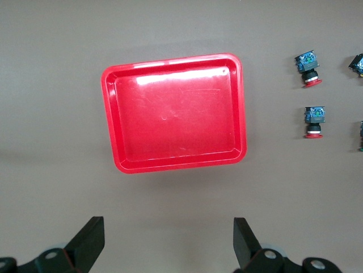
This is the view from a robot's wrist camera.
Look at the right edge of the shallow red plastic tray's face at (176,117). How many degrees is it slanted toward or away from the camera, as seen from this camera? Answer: 2° toward the camera
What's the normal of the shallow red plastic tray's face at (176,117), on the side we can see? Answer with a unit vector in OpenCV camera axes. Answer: x=-0.01, y=0.18, z=-0.98
